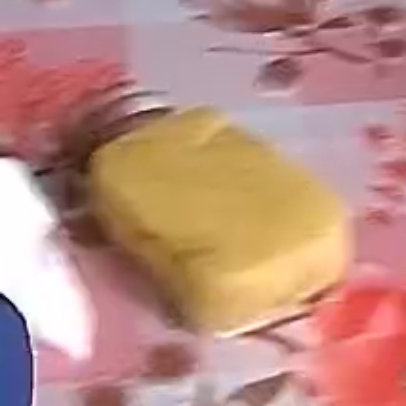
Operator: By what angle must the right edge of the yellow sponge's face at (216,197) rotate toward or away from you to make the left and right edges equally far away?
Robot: Turn it away from me by 2°.
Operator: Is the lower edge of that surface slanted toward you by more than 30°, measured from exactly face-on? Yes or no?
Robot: Yes.
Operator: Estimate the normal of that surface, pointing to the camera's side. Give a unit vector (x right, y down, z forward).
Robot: (-0.03, -0.72, -0.69)
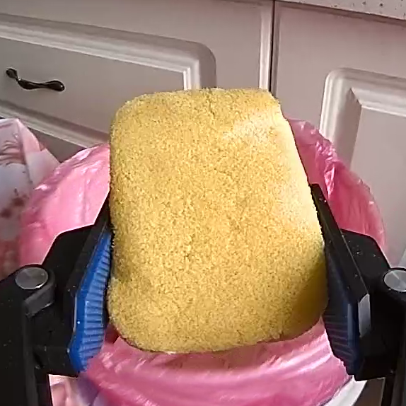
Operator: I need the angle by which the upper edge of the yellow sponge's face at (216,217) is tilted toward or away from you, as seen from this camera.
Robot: Away by 19°.
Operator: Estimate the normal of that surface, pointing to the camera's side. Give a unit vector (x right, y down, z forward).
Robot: (-0.04, -0.36, -0.93)
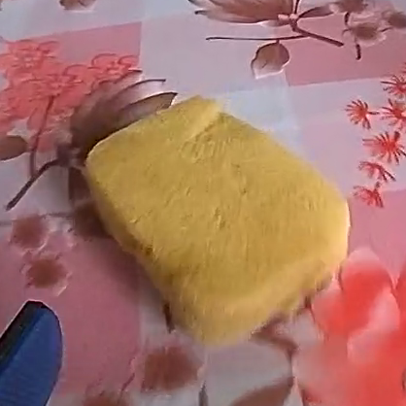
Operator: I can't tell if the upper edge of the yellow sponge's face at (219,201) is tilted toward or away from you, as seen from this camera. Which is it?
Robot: Away.
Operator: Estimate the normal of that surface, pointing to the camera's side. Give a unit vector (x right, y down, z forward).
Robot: (-0.09, -0.62, -0.78)
